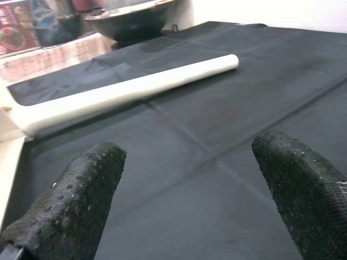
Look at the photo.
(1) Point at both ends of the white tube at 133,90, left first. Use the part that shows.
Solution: 14,125 and 238,59
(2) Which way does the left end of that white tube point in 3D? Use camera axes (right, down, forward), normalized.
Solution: x=-0.91, y=0.33, z=-0.26
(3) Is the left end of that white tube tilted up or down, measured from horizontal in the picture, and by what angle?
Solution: down by 16 deg
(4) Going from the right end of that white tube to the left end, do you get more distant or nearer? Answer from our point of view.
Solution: nearer
